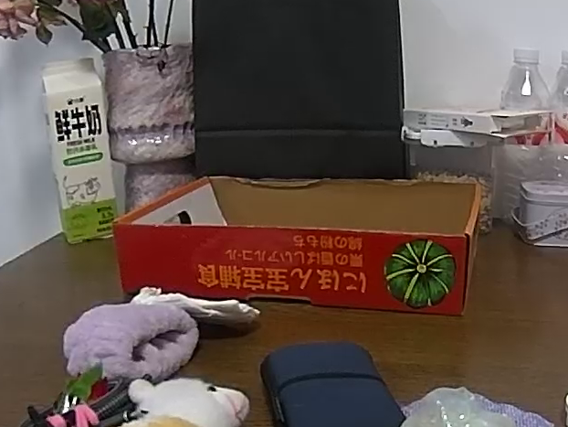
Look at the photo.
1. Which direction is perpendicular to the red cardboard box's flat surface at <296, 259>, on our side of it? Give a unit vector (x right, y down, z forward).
x=-0.30, y=0.27, z=-0.91
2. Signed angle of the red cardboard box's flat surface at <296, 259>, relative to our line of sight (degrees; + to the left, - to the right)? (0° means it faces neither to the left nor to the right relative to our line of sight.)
18
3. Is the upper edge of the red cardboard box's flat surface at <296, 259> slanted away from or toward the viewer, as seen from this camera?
Toward.
